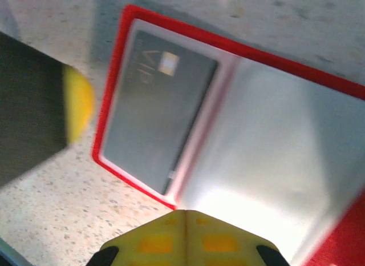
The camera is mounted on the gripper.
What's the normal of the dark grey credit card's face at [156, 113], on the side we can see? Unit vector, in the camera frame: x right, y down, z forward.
[-0.44, 0.13, -0.89]
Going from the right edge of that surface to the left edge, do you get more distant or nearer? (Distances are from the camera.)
More distant
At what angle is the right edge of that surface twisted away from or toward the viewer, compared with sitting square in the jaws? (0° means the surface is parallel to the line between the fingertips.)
Toward by 26°
